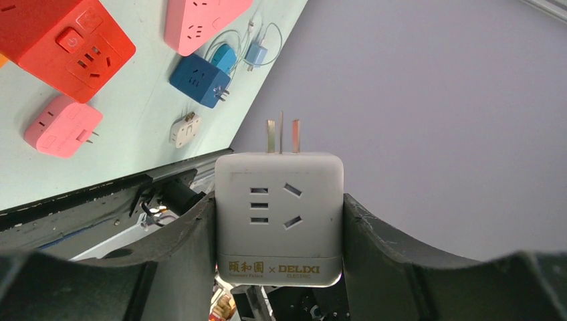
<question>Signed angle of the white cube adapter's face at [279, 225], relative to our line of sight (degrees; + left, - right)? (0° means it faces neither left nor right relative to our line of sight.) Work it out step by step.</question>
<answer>Normal (right, down, forward): x=-0.03, y=0.03, z=-1.00
Result: 3</answer>
